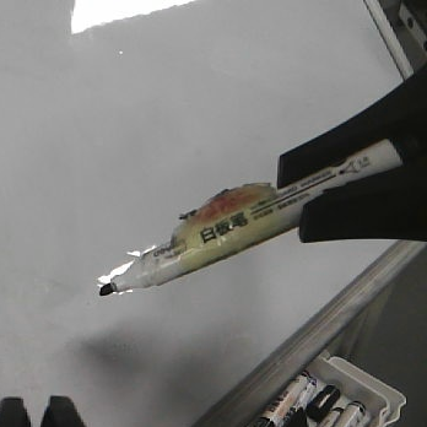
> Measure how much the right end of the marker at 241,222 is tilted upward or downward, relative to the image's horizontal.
27 degrees upward
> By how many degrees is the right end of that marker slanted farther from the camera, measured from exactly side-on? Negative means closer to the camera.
-2
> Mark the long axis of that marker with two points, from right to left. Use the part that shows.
411,137 and 100,293
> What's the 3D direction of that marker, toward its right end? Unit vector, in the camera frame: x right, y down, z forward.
(0.88, -0.47, -0.07)
